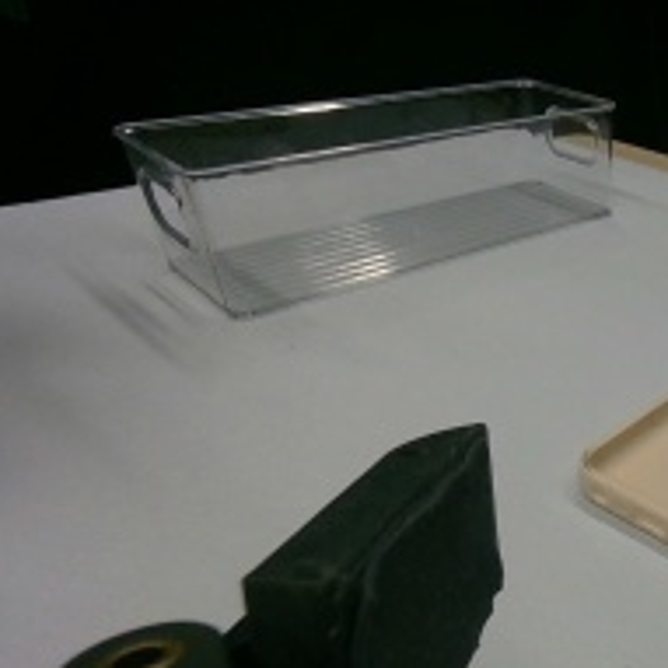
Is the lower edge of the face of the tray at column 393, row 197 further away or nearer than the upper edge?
further away
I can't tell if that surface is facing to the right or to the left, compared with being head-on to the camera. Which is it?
right
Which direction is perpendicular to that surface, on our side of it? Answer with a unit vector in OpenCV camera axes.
[0.45, 0.37, -0.81]
